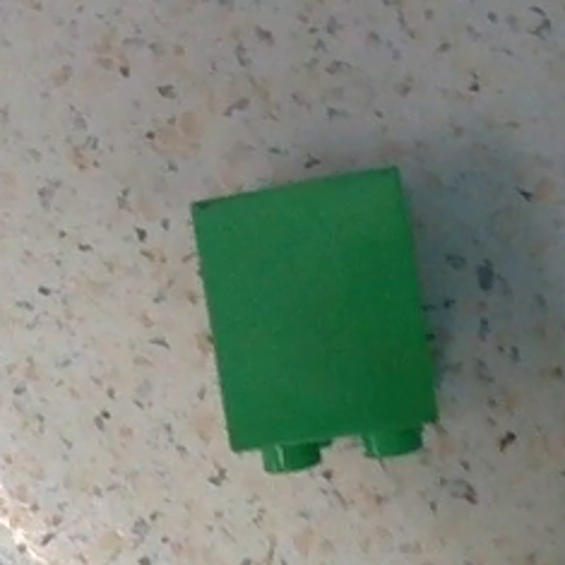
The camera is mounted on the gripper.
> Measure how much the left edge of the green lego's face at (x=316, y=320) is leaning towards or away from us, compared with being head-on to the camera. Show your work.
Normal (right, down, forward): (-0.16, 0.00, -0.99)
Result: away from us by 7 degrees
